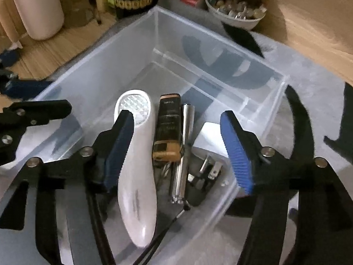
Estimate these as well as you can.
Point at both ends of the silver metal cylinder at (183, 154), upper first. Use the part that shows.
(191, 104) and (175, 203)

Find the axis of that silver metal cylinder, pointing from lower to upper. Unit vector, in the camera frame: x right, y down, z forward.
(0.16, -0.92, 0.37)

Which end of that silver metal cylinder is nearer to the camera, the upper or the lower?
The lower end

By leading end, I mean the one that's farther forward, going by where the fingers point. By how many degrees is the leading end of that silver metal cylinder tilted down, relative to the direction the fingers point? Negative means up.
-34

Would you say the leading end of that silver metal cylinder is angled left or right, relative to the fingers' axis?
Right

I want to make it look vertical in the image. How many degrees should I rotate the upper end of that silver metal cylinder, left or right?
Turn it 9° left

